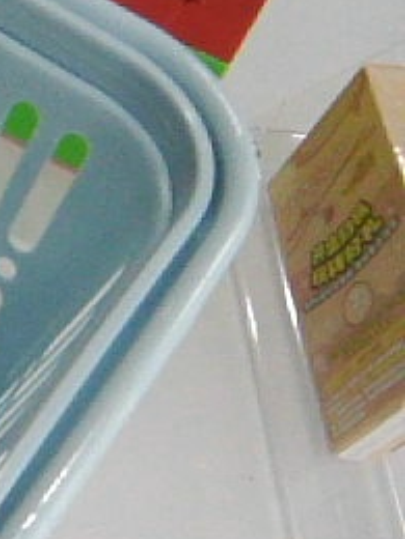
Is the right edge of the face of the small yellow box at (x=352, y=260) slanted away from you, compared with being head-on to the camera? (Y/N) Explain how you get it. Normal (right, down, forward): x=-0.88, y=-0.13, z=-0.45
Result: N
